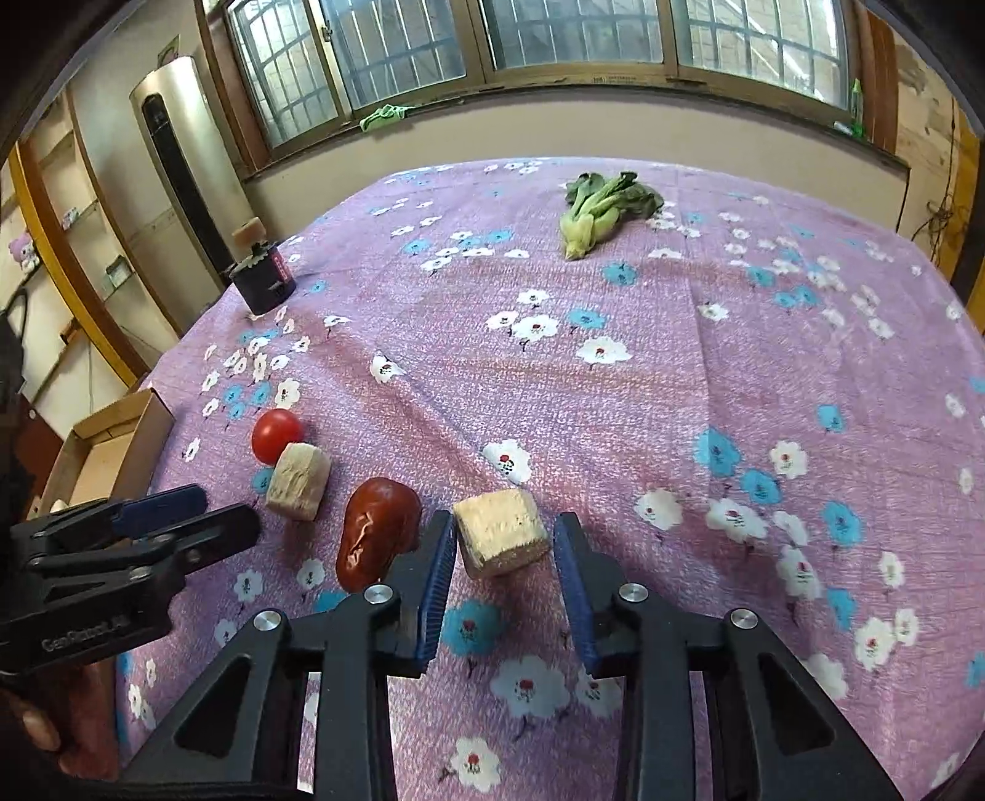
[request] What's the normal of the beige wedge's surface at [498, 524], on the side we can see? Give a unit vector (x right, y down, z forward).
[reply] x=-0.19, y=-0.59, z=-0.78
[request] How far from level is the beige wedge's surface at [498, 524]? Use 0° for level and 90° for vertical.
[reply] 4°
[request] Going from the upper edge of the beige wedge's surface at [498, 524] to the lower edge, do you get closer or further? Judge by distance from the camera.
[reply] Closer
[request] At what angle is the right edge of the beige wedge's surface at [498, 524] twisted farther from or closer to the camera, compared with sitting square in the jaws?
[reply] 10° closer
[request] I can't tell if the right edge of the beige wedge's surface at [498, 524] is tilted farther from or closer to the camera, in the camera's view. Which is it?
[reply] Closer
